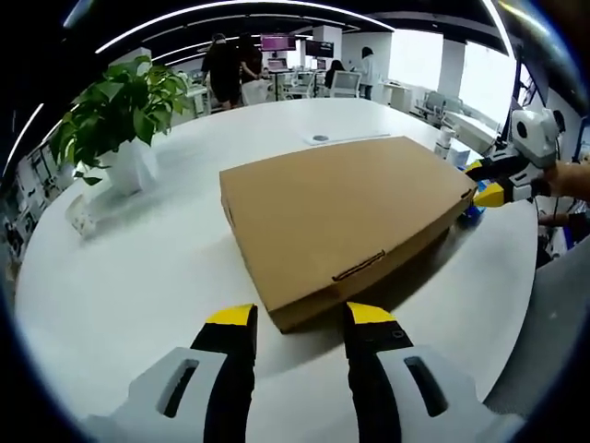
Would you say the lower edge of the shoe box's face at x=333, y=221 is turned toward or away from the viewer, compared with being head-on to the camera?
Toward.

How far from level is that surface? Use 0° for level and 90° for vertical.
1 deg.

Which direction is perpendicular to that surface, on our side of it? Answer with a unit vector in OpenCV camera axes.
x=-0.04, y=-0.69, z=-0.72

